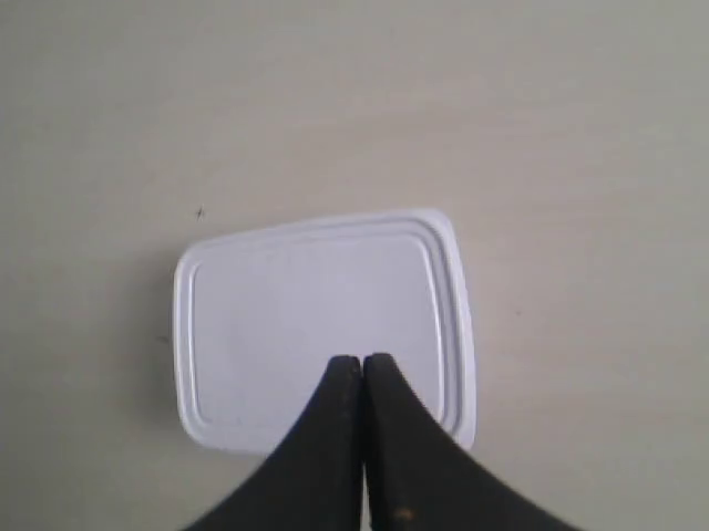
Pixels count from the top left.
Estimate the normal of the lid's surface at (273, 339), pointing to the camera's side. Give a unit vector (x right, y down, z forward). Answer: [-0.32, -0.20, -0.93]
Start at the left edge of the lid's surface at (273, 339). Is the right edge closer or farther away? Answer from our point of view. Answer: Closer
